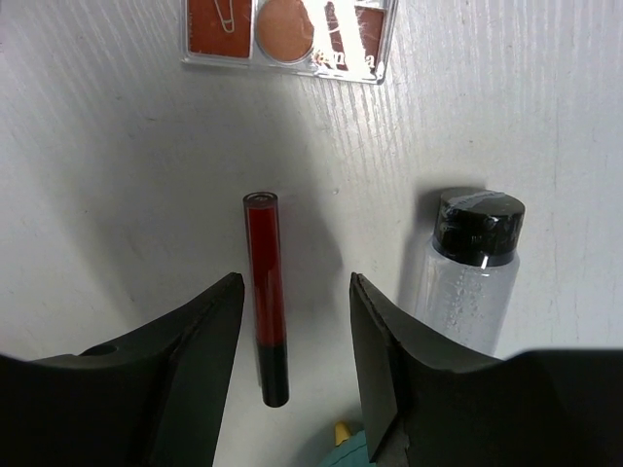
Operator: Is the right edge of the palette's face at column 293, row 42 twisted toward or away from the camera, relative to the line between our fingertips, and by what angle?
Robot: 8° away.
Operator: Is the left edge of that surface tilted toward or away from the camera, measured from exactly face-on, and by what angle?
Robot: 5° toward.
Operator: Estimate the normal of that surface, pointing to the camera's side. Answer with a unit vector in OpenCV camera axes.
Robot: x=0.13, y=0.42, z=-0.90
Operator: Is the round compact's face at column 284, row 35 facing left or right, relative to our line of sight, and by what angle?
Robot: 3° right.
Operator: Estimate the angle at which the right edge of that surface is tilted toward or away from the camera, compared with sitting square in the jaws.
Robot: 7° away.
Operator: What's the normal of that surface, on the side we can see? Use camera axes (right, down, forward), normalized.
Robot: x=0.12, y=0.42, z=-0.90
